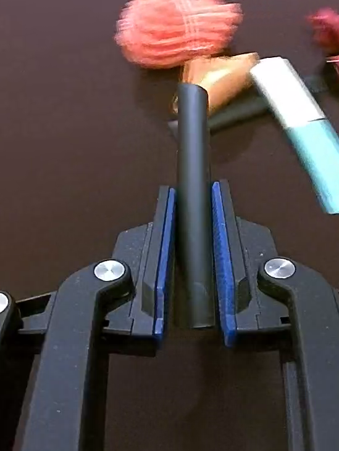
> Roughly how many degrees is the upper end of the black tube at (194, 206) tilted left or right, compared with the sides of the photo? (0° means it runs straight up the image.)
1 degree left
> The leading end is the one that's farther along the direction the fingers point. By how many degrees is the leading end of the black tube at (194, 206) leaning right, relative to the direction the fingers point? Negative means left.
0
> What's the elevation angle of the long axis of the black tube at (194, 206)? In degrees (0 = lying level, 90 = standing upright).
3 degrees
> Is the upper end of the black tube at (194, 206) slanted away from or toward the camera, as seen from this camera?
Away from the camera
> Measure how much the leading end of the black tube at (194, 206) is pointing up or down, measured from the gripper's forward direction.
31 degrees up
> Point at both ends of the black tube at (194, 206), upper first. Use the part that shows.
(193, 83) and (196, 328)
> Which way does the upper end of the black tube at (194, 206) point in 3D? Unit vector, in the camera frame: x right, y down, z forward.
x=0.03, y=-0.90, z=0.43
